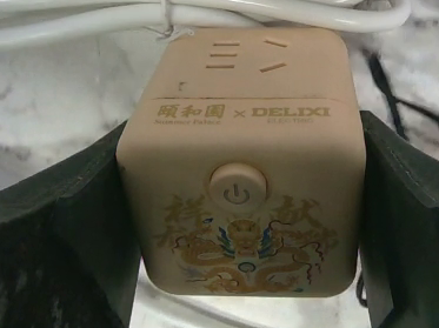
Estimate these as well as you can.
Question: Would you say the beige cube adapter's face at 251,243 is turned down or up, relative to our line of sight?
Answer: Down.

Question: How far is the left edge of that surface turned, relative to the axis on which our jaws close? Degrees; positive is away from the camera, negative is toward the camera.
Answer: 0

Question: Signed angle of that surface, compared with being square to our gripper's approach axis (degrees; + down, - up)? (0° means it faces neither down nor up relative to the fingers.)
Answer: -24

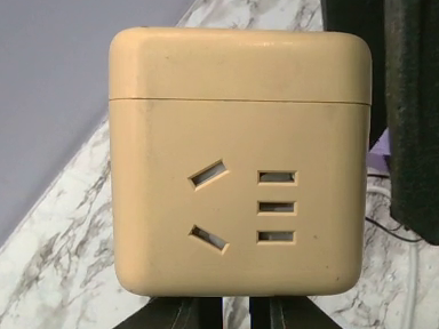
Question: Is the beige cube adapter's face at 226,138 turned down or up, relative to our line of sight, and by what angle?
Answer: 1° down.

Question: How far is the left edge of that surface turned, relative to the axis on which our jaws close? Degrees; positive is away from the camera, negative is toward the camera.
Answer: -4

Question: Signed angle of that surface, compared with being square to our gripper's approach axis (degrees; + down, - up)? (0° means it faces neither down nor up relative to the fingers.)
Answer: -40

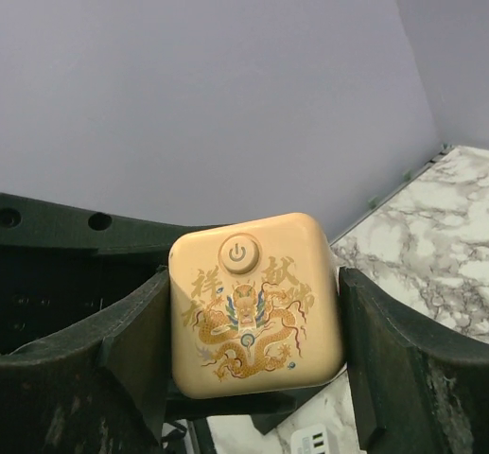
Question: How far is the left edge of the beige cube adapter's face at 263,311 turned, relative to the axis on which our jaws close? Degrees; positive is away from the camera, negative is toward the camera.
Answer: 8

